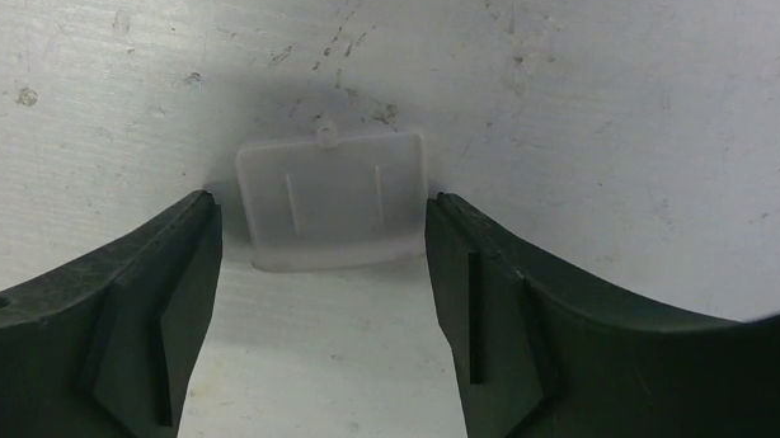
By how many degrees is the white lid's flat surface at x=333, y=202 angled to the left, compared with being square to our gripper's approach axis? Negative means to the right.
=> 1
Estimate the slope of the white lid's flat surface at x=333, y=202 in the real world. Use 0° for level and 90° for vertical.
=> 0°
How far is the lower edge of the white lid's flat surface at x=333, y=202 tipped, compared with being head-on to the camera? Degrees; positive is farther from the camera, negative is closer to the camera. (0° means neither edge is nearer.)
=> 32
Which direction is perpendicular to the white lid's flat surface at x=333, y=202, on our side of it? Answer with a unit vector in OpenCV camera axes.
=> (0.08, 0.55, -0.83)
